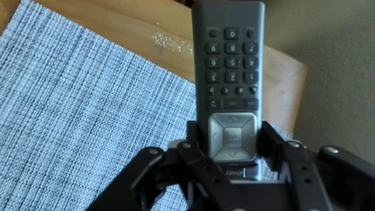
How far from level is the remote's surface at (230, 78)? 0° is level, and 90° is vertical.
18 degrees.
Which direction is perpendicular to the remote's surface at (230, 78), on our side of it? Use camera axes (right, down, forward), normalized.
[0.00, 0.05, -1.00]
